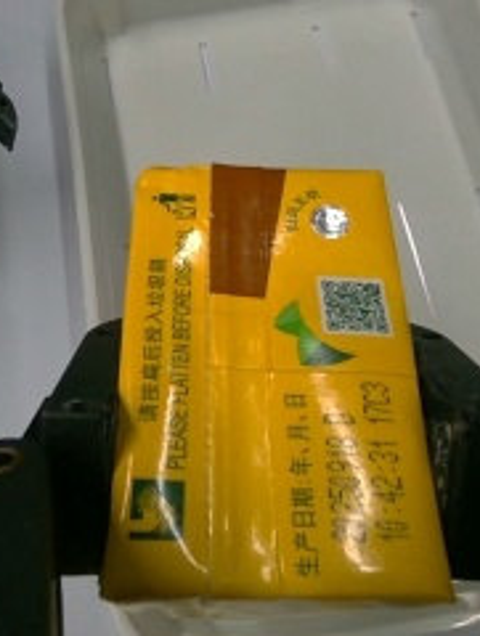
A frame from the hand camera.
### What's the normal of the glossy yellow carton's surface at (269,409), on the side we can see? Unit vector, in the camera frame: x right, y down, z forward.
(0.05, -0.42, -0.91)

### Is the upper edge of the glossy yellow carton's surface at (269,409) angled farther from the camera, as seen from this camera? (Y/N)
Y

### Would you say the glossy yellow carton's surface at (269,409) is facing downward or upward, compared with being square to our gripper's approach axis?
up

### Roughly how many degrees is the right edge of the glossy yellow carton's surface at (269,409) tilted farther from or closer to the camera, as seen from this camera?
6° farther

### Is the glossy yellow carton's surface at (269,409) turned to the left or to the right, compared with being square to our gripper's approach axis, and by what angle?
2° left

